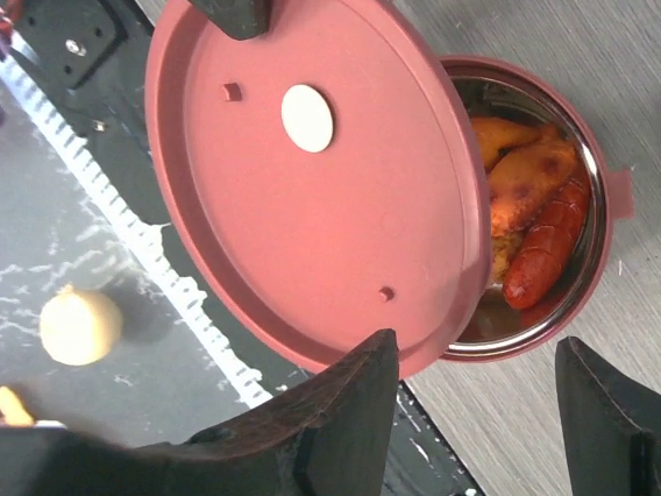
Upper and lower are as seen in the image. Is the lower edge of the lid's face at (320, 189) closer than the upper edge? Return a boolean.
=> False
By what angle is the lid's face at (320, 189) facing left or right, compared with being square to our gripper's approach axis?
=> 28° left
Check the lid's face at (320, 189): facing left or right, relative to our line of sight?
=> Left
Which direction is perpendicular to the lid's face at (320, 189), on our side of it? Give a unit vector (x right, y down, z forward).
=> [-0.66, 0.36, -0.66]
